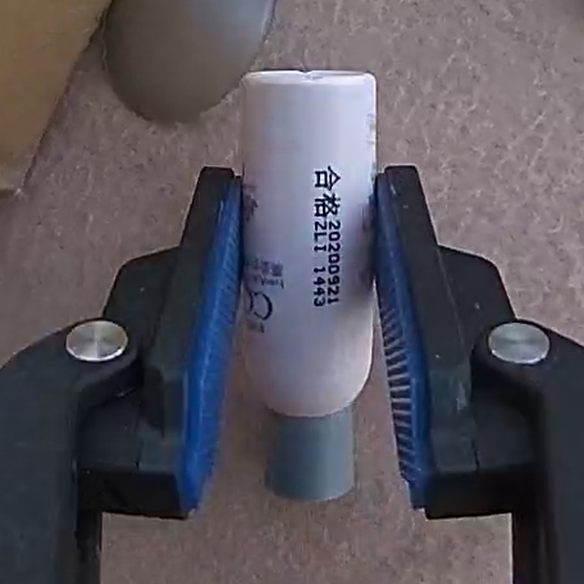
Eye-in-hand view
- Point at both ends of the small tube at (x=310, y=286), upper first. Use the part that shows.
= (x=308, y=71) and (x=311, y=500)
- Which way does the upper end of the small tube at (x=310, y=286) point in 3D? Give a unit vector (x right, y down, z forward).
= x=-0.01, y=-0.91, z=-0.41
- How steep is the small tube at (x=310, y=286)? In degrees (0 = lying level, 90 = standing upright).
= 27°
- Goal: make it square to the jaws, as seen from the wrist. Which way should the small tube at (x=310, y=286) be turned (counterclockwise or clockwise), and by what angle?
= Turn it 1° clockwise
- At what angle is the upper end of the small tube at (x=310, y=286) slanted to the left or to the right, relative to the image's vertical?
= 0°
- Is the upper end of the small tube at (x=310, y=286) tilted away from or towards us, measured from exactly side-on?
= Towards us
